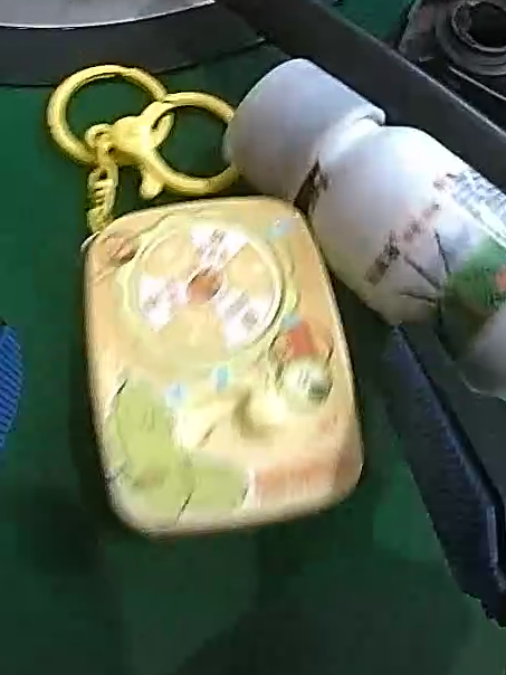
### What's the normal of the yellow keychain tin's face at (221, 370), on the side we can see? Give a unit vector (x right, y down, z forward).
[0.04, -0.27, -0.96]

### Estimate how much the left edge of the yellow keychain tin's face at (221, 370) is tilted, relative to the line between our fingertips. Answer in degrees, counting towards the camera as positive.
-2

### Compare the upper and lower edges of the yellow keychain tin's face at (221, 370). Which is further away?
upper

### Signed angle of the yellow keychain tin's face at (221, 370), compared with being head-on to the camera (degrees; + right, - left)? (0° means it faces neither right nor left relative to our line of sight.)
0

